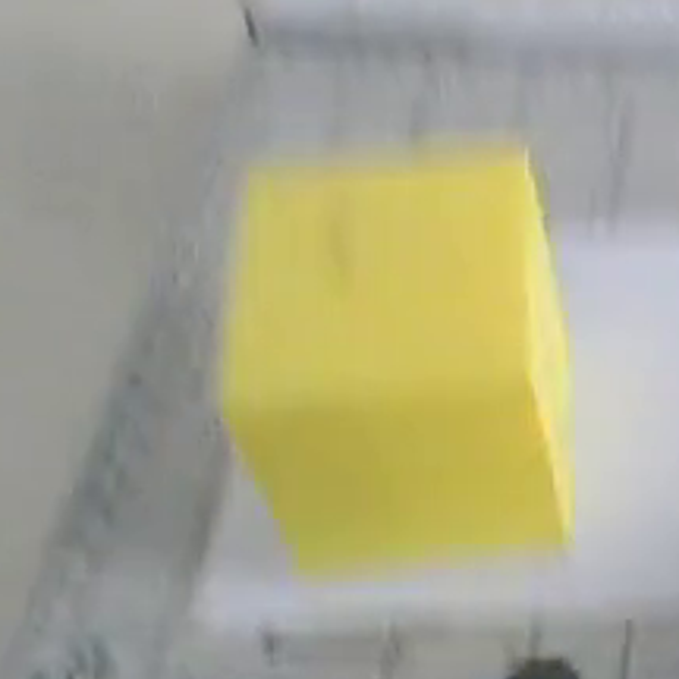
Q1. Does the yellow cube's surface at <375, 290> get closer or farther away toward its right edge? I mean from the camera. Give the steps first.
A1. Normal (right, down, forward): x=-0.25, y=-0.59, z=-0.77
Result: closer

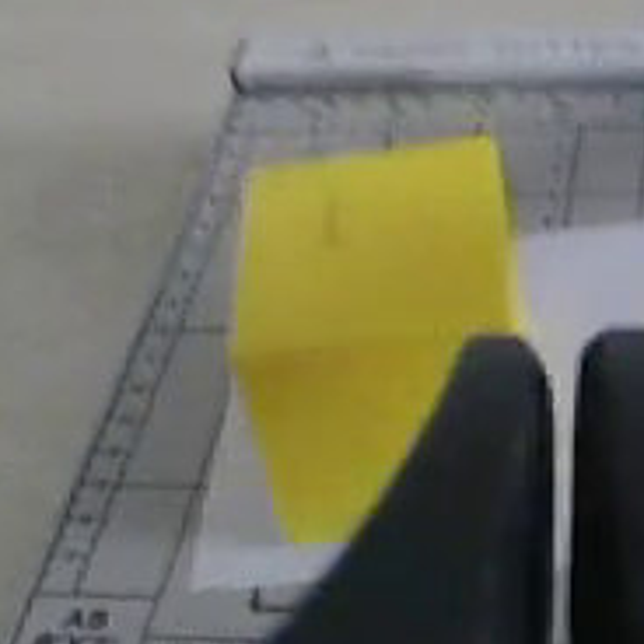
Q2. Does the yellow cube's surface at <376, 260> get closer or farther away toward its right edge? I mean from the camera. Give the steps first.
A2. Normal (right, down, forward): x=-0.20, y=-0.70, z=-0.69
Result: closer

